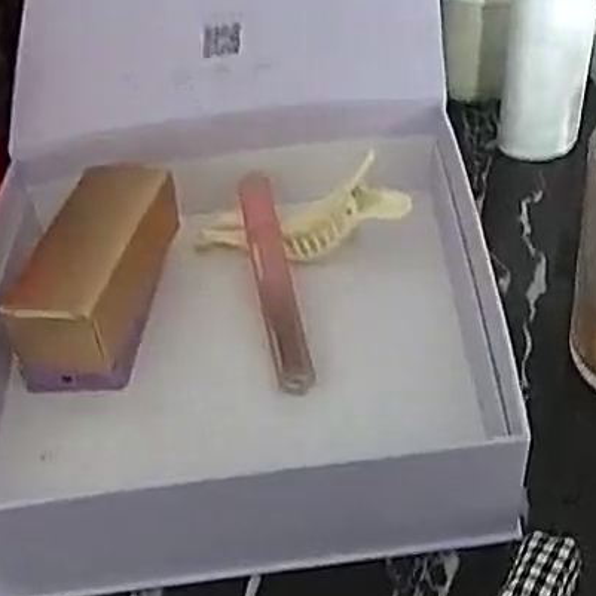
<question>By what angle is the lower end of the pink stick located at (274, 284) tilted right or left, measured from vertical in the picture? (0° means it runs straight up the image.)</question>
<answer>13° right.</answer>
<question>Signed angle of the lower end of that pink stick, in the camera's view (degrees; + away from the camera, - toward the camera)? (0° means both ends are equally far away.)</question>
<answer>-42</answer>
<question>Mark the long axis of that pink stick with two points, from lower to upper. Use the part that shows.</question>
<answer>(301, 394) and (249, 173)</answer>
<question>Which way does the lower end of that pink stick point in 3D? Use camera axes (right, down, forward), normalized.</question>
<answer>[0.20, 0.74, -0.65]</answer>
